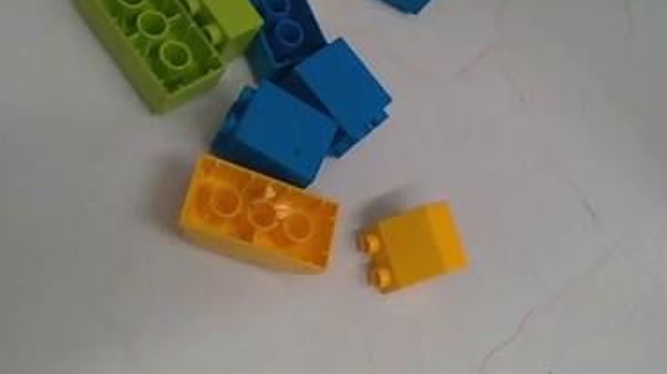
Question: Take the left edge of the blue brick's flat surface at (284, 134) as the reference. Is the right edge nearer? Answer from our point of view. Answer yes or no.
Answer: no

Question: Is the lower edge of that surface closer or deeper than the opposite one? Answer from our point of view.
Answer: closer

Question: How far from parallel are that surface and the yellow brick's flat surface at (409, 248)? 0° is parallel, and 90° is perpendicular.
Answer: 51°

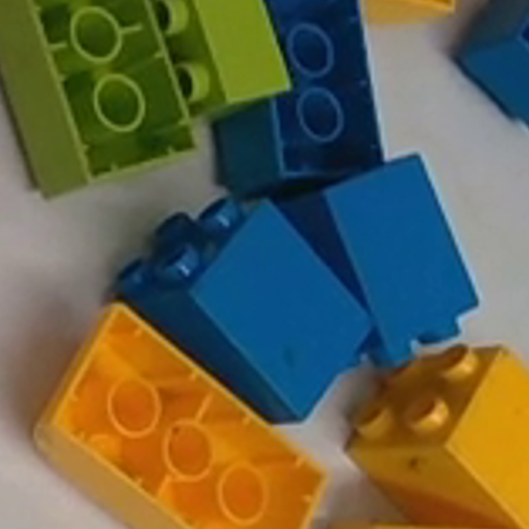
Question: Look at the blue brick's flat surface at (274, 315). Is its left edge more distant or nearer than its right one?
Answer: nearer

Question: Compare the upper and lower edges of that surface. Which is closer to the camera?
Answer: lower

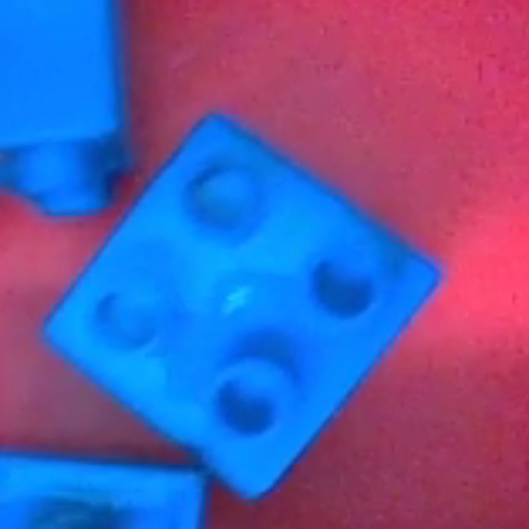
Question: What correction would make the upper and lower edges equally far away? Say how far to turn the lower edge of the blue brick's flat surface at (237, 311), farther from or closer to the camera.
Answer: turn it 6° farther from the camera

